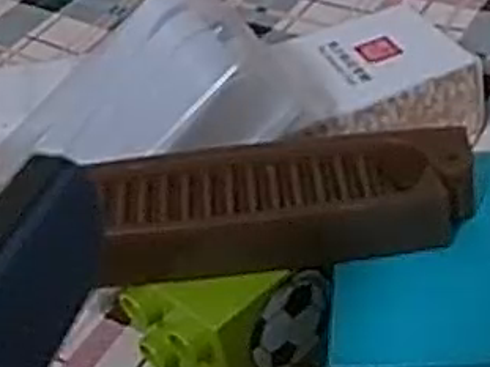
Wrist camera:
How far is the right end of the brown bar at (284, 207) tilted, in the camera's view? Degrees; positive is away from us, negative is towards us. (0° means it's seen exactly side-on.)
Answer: -2
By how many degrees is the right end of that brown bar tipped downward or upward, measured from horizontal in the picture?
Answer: Upward by 8°.
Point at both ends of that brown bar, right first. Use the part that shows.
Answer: (477, 176) and (92, 230)
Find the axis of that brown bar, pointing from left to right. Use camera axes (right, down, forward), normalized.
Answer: x=0.99, y=-0.15, z=-0.07
